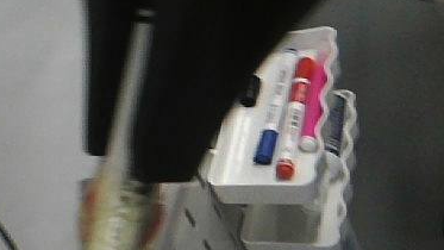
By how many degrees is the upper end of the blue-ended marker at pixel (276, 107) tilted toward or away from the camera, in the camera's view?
46° away from the camera.
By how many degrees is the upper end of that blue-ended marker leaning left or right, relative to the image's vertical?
14° right.
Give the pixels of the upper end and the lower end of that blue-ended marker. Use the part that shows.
(291, 48) and (262, 164)
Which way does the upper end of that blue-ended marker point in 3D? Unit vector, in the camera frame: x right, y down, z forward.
x=0.21, y=-0.70, z=0.68
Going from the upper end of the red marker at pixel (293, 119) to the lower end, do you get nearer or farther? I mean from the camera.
Nearer.
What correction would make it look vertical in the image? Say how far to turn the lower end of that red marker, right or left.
Turn it 11° right.
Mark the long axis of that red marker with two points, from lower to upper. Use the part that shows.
(281, 179) and (306, 57)
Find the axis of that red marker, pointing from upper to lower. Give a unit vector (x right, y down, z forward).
x=-0.20, y=0.71, z=-0.67
